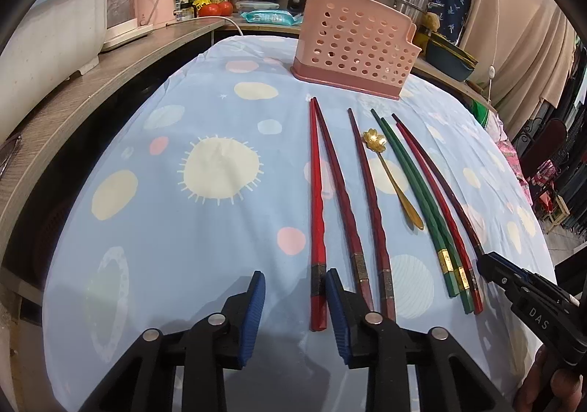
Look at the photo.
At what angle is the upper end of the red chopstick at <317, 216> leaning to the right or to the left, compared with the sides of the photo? 2° left.
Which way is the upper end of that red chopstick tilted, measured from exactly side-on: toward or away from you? Away.
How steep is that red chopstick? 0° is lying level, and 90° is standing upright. 0°.
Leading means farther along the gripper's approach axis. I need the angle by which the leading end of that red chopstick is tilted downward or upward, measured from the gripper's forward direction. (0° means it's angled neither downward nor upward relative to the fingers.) 42° up.
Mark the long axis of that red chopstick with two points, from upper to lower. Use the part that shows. <311, 101> and <318, 331>
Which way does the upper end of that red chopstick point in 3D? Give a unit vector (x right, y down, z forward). [0.03, -0.81, 0.59]
